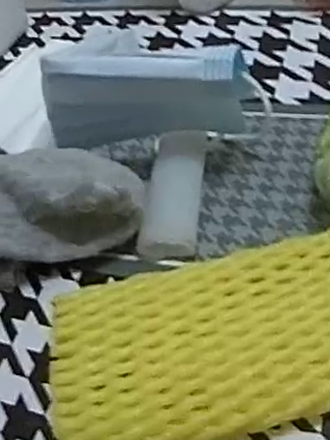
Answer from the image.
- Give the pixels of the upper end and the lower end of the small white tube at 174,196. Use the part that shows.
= 185,130 and 163,262
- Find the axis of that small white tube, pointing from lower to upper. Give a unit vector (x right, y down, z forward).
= x=0.13, y=-0.74, z=0.66
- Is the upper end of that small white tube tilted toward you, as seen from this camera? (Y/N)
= N
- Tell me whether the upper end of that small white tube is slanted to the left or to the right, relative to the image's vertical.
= to the right
